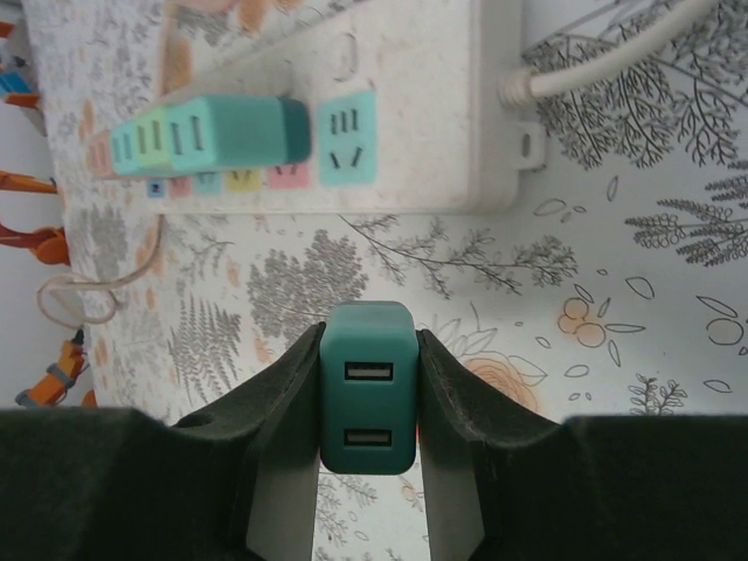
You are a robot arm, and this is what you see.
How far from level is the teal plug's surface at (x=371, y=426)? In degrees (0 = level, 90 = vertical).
47°
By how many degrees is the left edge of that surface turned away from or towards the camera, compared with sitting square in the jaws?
2° towards
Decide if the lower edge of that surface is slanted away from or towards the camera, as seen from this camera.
away
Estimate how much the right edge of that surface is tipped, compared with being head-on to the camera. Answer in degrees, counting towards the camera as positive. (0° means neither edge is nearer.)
-2
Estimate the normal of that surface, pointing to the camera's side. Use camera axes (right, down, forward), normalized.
(0.03, 0.17, -0.99)
